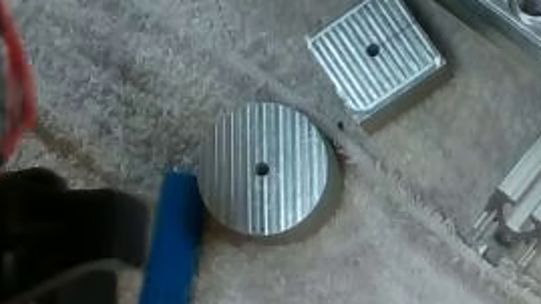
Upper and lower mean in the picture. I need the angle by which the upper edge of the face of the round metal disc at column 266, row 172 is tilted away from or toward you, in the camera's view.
away by 10 degrees
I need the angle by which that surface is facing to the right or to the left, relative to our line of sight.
left by 14 degrees
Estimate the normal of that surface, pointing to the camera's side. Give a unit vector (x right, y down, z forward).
[-0.24, -0.18, -0.96]
